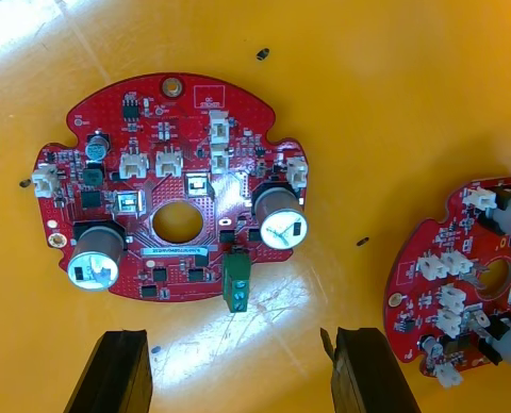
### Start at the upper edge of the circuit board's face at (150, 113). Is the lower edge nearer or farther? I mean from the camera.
farther

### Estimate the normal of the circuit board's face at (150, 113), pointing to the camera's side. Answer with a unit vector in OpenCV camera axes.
(0.14, 0.52, -0.84)

